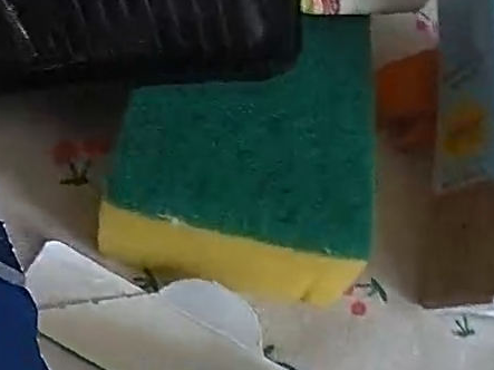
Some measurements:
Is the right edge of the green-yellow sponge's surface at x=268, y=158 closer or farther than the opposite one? Farther
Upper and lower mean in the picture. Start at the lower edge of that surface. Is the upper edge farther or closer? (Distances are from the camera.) Farther
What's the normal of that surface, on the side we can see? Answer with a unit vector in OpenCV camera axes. (0.24, -0.54, -0.81)
